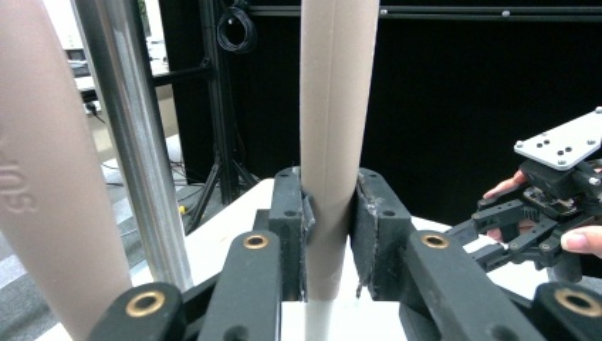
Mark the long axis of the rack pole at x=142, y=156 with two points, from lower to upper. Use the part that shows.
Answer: x=176, y=293 and x=104, y=0
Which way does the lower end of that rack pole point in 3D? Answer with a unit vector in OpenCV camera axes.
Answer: (0.01, 0.90, 0.43)
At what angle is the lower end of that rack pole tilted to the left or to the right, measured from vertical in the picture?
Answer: right by 14°
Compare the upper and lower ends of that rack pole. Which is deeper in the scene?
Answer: lower
